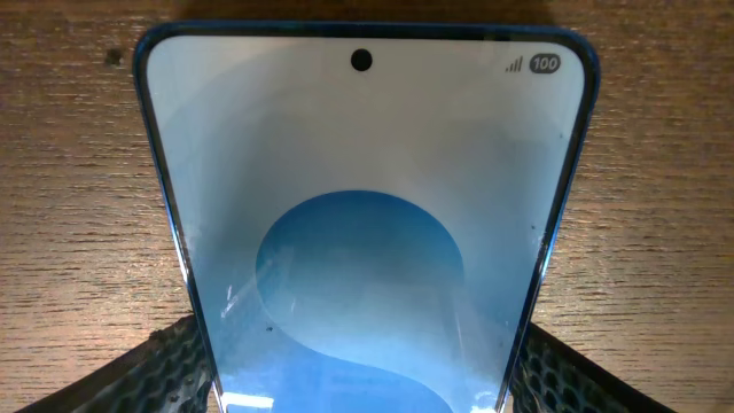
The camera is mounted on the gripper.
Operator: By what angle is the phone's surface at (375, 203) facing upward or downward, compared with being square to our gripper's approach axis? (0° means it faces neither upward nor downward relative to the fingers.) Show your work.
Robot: Normal (right, down, forward): x=-0.05, y=0.46, z=-0.89
Fingers: x=0.00, y=-0.44, z=0.90
Result: 1 degree down.
